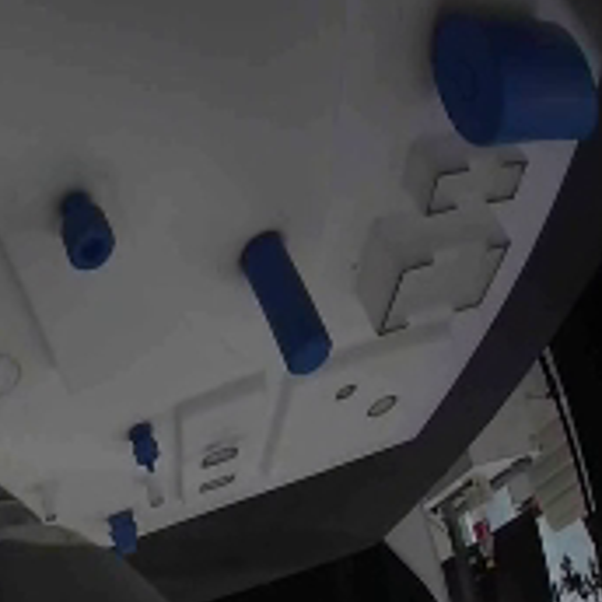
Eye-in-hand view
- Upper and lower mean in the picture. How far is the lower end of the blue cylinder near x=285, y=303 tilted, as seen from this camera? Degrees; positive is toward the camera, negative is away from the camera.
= 25
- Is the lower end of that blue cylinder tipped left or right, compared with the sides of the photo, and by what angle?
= 24 deg right.
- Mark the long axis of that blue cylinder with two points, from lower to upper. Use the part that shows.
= x=314, y=370 and x=254, y=238
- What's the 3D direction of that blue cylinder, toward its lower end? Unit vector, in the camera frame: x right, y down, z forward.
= (0.45, 0.79, -0.41)
